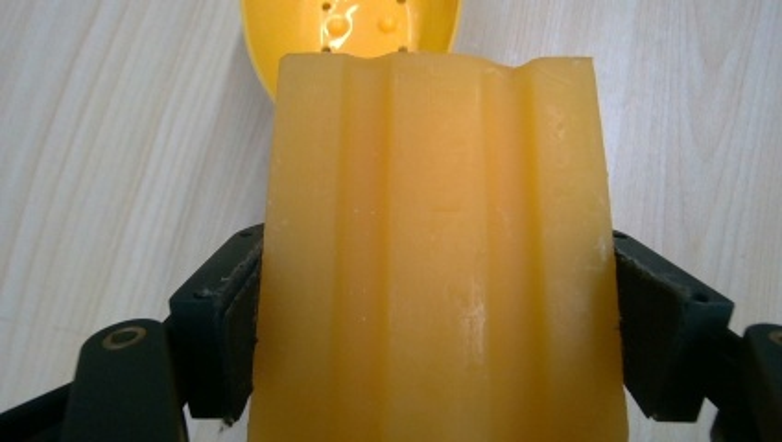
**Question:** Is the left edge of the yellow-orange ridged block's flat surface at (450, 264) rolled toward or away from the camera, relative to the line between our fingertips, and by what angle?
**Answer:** 0°

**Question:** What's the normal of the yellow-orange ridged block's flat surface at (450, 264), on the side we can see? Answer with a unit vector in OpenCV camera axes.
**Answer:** (-0.01, -0.17, -0.99)

